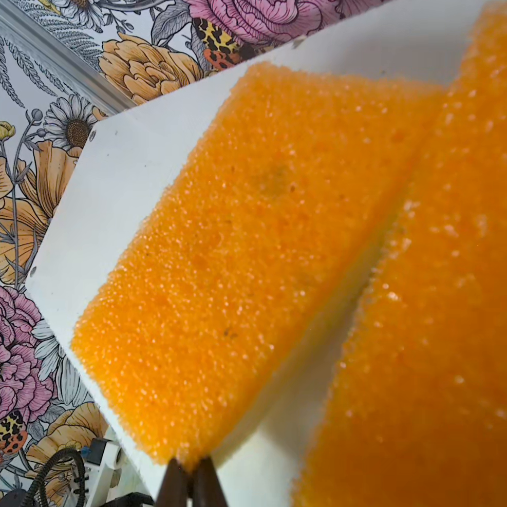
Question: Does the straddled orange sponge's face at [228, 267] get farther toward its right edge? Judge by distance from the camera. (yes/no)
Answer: no

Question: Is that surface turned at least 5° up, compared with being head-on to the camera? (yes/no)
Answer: yes

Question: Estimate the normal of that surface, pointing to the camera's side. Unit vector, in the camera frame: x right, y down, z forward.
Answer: [-0.32, -0.37, -0.87]

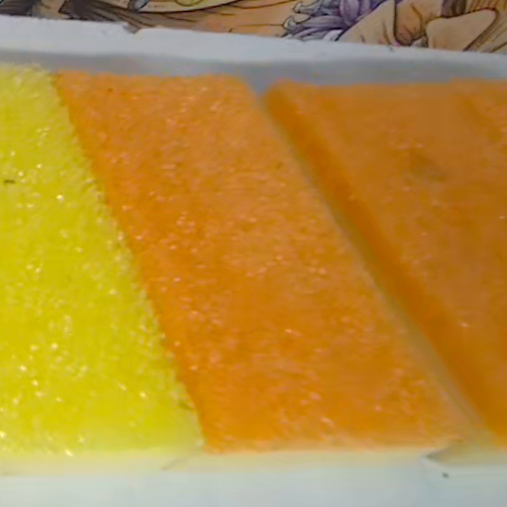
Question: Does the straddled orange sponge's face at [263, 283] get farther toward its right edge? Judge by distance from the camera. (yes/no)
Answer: yes

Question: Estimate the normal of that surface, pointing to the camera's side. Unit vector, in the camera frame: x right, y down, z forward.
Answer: [0.62, -0.53, -0.58]

